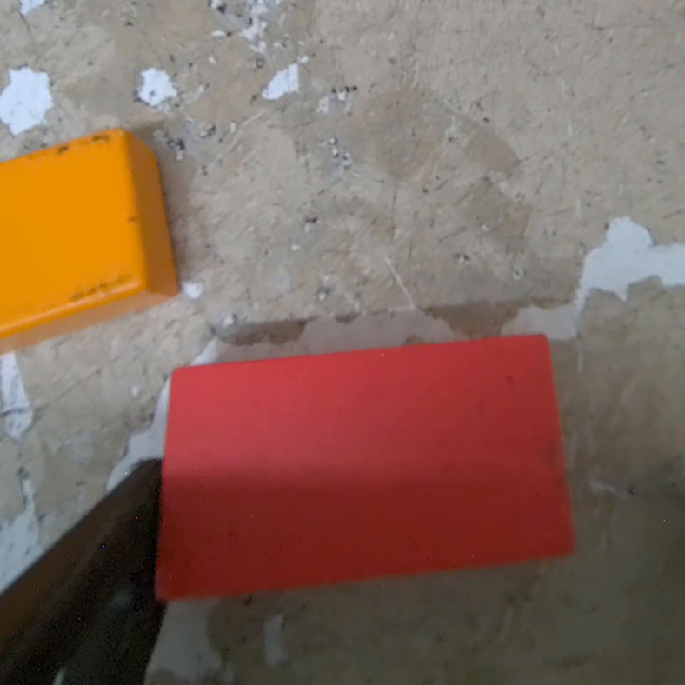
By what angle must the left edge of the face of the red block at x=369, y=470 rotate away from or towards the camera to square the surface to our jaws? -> Turn it 1 degree away from the camera.
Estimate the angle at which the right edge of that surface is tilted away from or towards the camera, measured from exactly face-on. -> 5 degrees towards the camera.
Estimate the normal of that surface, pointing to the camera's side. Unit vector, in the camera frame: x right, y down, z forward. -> (-0.13, -0.05, -0.99)
